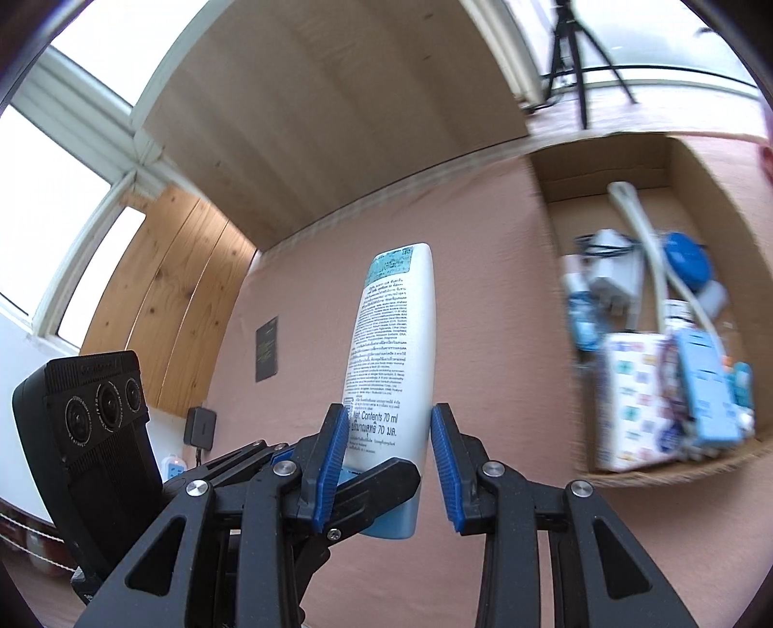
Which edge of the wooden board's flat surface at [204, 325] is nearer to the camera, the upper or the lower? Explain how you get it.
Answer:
Normal (right, down, forward): (0.68, -0.30, -0.67)
Result: lower
